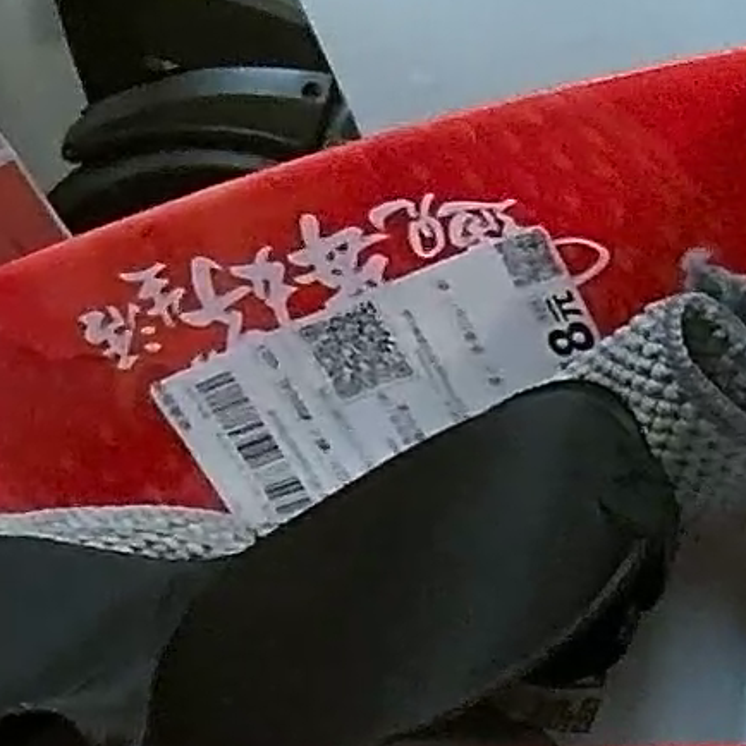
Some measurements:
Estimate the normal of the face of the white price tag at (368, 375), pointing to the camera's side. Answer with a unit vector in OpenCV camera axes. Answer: [-0.29, 0.43, -0.85]
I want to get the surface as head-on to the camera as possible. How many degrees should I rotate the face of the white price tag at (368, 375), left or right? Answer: turn it 19° right
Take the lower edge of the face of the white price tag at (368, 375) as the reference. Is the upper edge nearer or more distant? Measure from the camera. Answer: nearer
